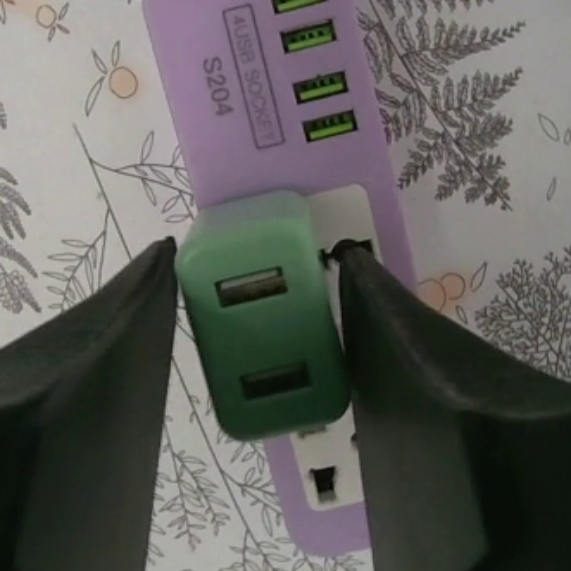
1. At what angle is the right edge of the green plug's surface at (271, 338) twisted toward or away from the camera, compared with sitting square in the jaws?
1 deg away
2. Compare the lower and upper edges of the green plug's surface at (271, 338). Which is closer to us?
upper
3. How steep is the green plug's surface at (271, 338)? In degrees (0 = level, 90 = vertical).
4 deg
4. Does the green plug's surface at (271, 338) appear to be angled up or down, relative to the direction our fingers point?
up
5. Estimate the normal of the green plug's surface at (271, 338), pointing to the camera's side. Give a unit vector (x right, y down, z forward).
[0.04, 0.24, -0.97]
